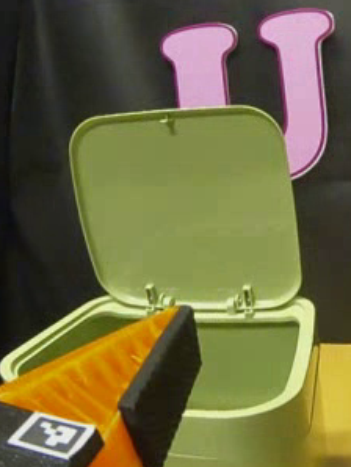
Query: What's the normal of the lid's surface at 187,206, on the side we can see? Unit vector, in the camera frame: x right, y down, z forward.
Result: (-0.31, 0.39, -0.87)
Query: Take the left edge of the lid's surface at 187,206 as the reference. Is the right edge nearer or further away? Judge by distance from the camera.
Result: nearer
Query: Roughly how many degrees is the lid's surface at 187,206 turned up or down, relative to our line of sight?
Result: 20° down
